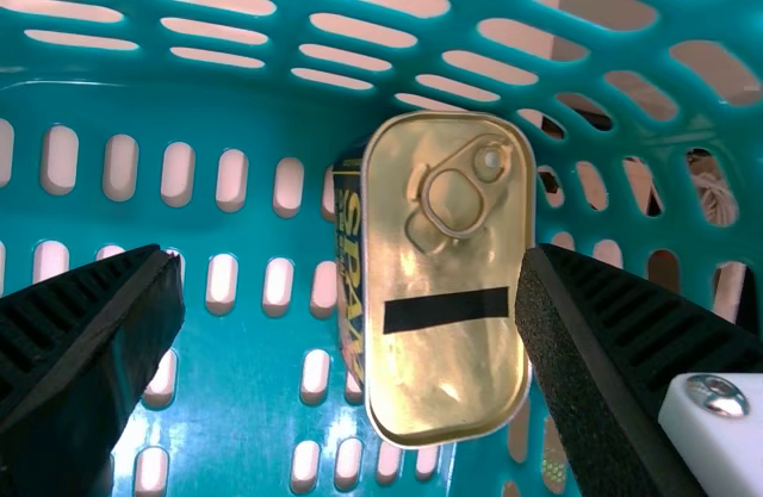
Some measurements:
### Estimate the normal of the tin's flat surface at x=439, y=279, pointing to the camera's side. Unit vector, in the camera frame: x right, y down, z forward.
(0.28, 0.15, -0.95)

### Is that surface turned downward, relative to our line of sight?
yep

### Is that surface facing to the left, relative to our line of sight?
nope

